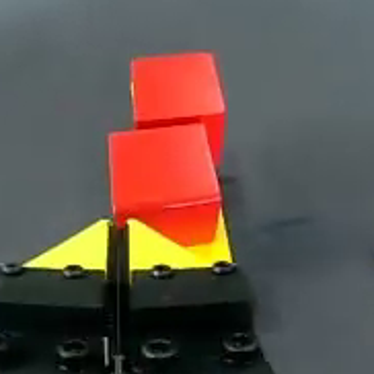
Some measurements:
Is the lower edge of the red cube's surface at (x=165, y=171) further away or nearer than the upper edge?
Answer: nearer
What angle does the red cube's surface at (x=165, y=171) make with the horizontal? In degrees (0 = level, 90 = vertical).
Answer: 3 deg
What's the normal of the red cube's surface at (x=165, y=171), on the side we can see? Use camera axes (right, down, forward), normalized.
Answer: (0.01, -0.49, -0.87)
